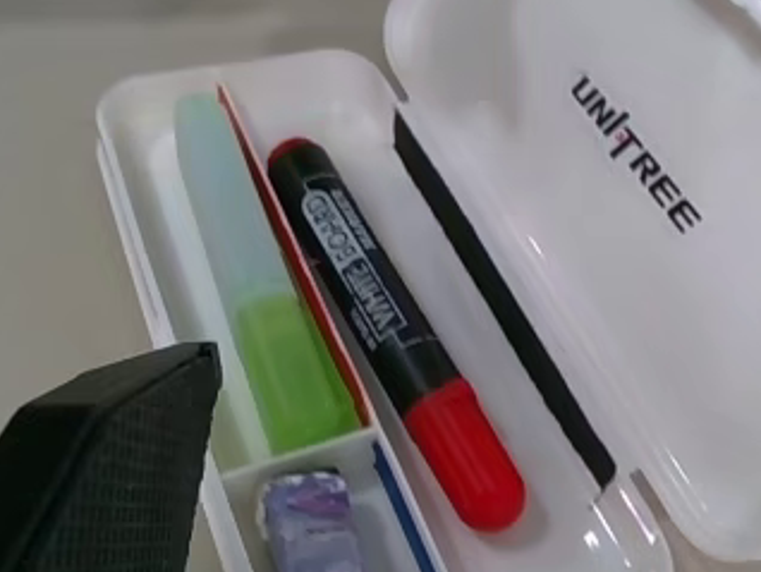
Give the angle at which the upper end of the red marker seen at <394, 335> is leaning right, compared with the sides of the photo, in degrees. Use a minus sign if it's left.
-30

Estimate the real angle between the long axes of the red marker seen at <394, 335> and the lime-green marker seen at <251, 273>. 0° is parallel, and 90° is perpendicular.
7°.

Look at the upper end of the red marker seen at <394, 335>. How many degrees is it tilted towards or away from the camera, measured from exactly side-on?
Away from the camera by 32°.

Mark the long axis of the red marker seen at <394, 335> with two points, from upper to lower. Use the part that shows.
<283, 143> and <506, 526>

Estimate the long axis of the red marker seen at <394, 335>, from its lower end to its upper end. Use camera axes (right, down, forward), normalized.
(-0.43, -0.72, 0.54)

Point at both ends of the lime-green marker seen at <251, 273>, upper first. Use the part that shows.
<186, 97> and <315, 444>

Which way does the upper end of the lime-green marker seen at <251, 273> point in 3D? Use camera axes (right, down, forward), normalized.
(-0.34, -0.71, 0.62)

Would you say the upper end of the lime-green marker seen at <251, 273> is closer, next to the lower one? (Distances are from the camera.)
No.

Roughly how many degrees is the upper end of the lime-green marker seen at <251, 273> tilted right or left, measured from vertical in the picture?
Left by 20°.

